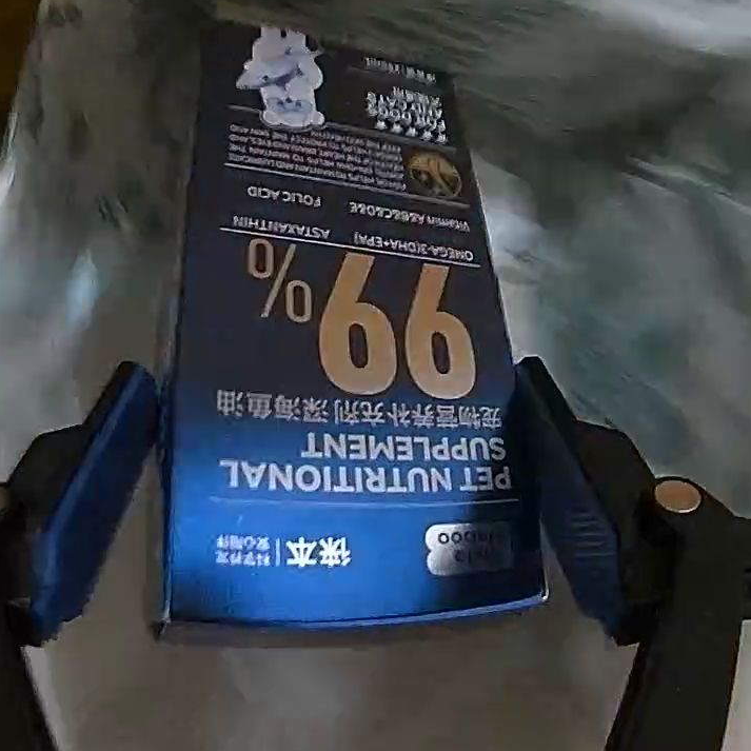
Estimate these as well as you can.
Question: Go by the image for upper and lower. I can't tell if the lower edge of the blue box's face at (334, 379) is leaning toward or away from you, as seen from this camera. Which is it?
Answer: Toward me

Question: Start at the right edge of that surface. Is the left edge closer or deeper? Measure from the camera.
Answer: Closer

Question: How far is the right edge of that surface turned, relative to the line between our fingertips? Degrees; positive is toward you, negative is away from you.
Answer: -16

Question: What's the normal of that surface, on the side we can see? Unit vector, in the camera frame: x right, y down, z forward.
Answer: x=0.34, y=-0.30, z=-0.89

